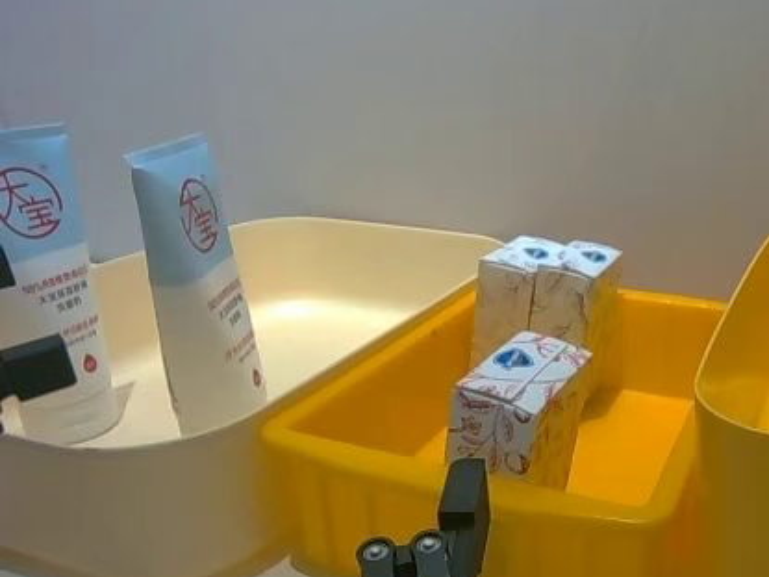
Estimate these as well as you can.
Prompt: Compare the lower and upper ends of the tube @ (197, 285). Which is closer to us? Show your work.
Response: Ends: upper (168, 138); lower (225, 426)
Axis, lower to upper (right, down, forward): [-0.10, -0.97, -0.23]
Result: the upper end

